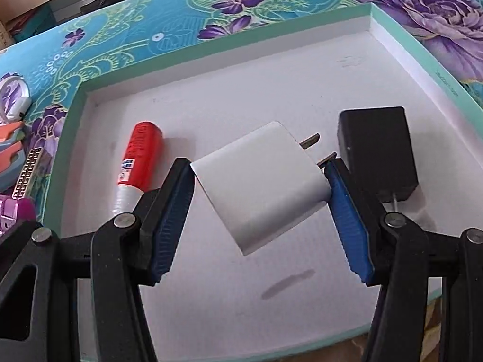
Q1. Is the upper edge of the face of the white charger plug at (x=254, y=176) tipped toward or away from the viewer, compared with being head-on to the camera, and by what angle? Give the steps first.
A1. Normal (right, down, forward): x=-0.10, y=-0.42, z=-0.90
Result: 26° away from the viewer

